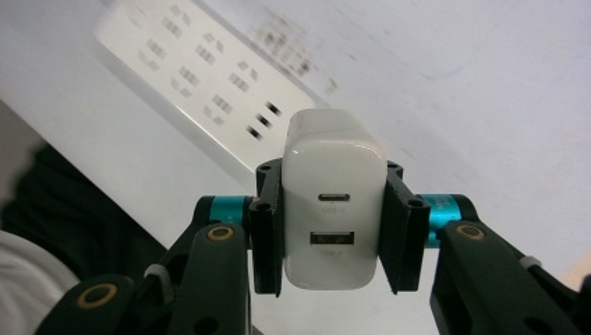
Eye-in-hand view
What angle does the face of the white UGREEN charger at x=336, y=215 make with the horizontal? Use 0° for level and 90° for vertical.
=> 17°
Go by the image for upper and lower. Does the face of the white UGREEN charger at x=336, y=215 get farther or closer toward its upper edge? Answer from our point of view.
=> closer
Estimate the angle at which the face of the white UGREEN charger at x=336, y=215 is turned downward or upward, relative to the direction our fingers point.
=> 0°
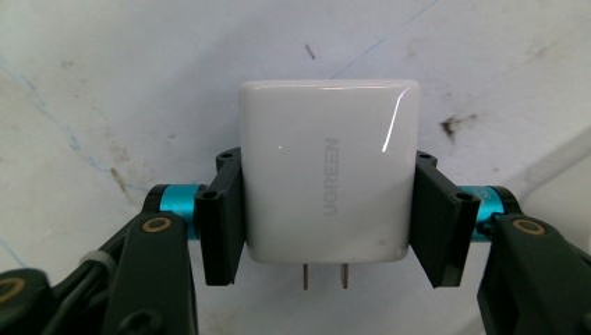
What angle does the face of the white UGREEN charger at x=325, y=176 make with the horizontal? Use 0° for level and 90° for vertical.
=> 2°
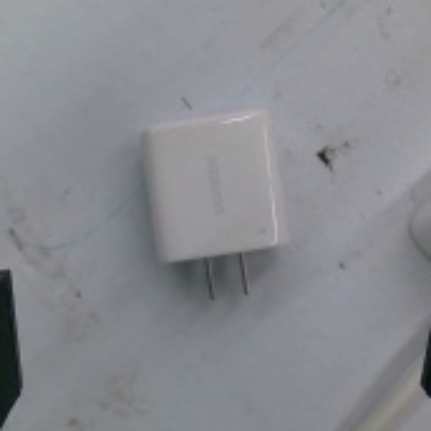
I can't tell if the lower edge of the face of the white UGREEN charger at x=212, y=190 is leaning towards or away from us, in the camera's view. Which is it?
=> towards
